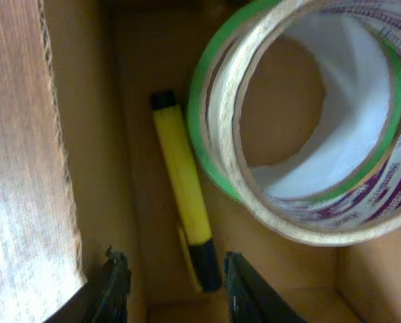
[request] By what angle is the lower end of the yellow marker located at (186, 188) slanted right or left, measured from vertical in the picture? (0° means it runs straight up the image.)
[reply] right by 14 degrees
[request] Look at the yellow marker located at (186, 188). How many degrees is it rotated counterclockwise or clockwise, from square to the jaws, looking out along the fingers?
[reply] counterclockwise by 14 degrees
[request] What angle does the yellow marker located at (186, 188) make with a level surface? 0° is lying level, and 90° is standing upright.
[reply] 0 degrees
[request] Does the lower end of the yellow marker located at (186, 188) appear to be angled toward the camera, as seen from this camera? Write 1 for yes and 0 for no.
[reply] 0
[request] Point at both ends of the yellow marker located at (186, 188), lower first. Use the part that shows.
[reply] (211, 291) and (163, 91)
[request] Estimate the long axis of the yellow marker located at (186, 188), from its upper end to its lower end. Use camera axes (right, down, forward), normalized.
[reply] (0.21, 0.94, 0.27)
